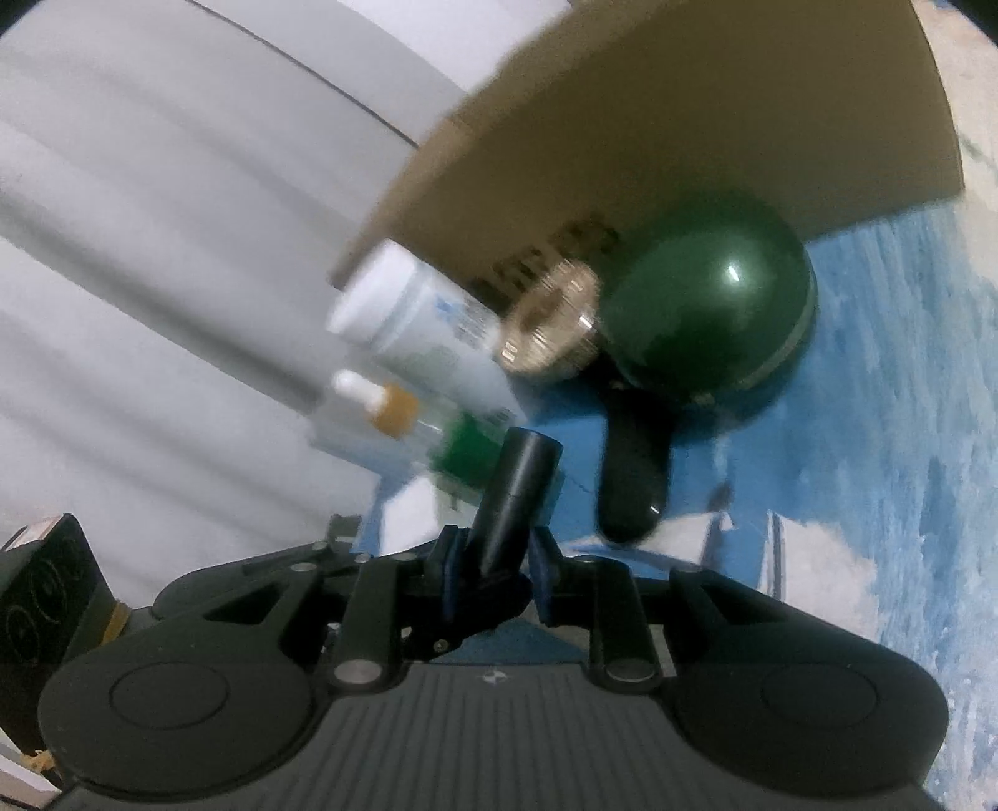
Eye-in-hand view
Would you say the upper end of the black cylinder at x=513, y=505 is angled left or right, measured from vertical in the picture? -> Right.
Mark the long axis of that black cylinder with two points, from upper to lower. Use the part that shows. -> x=536, y=432 and x=490, y=579
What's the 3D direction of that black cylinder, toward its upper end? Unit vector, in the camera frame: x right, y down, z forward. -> (0.30, -0.91, 0.29)
